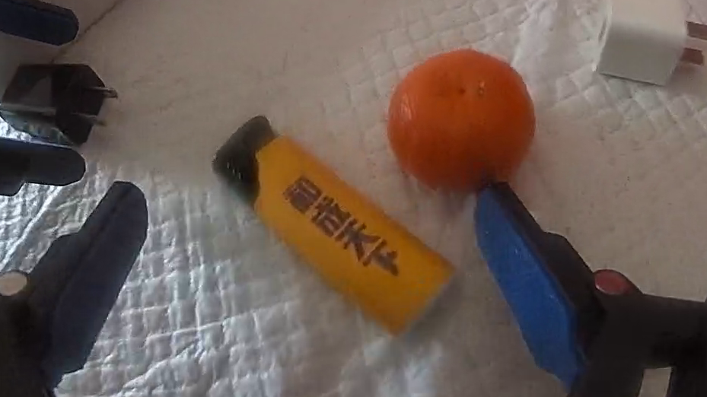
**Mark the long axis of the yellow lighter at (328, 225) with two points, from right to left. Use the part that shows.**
(430, 305) and (229, 138)

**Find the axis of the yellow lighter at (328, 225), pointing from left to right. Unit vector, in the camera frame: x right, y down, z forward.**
[0.73, 0.58, -0.36]

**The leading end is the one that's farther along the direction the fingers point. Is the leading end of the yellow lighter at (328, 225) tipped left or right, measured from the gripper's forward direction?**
left

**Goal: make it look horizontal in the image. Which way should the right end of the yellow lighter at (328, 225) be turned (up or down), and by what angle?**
turn it up by 40 degrees

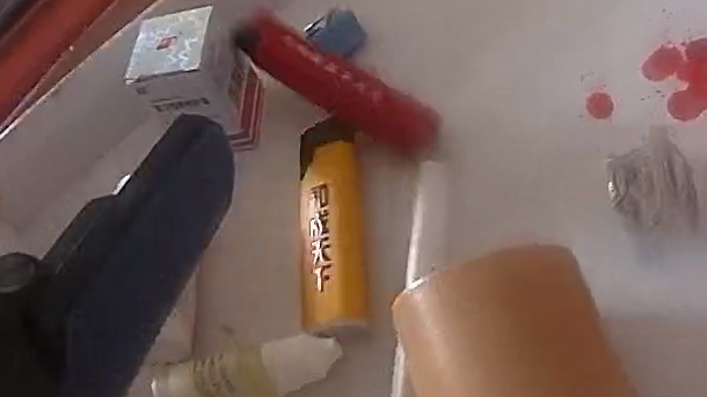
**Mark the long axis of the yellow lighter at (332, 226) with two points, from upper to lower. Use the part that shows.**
(332, 117) and (335, 334)

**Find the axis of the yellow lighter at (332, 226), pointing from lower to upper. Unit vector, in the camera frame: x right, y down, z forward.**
[-0.01, -0.87, 0.49]

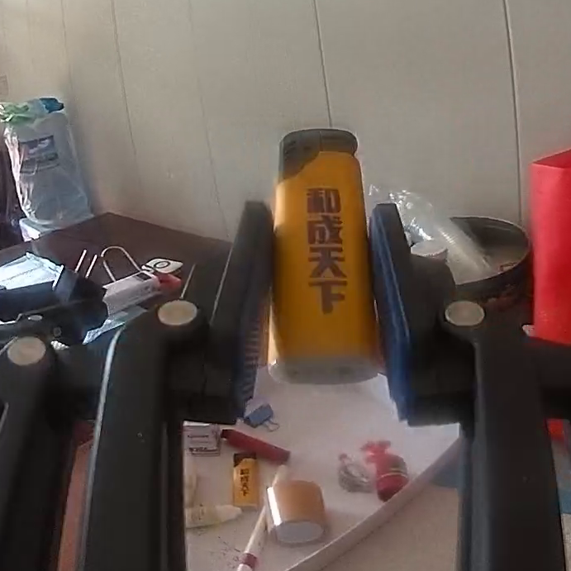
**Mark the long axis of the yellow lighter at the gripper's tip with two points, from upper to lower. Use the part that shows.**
(320, 129) and (320, 383)

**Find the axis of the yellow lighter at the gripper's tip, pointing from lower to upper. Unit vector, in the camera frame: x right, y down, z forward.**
[0.04, -0.92, 0.38]

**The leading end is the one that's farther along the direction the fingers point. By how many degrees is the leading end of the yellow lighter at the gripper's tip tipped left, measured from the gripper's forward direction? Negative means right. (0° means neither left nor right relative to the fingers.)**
0

